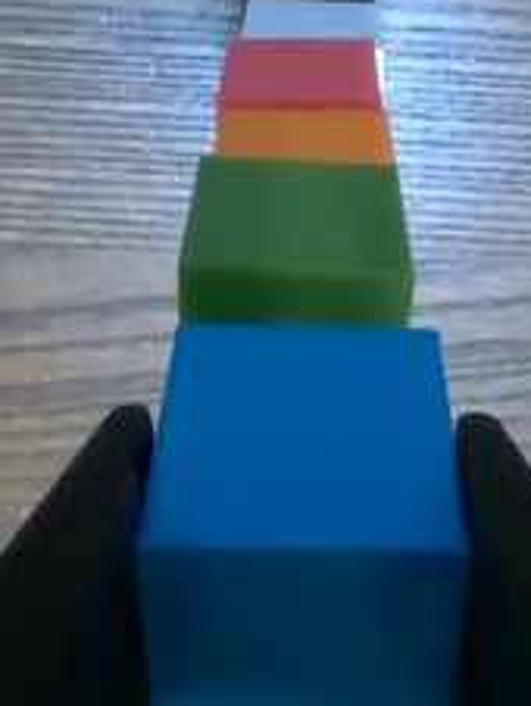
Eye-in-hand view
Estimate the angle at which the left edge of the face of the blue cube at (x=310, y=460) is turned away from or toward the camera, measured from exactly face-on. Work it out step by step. Normal (right, down, forward): x=-0.01, y=-0.71, z=-0.70
Result: 2° toward the camera
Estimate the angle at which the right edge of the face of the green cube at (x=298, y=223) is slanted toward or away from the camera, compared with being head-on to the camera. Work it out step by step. Normal (right, down, forward): x=0.04, y=-0.70, z=-0.71
Result: 6° away from the camera
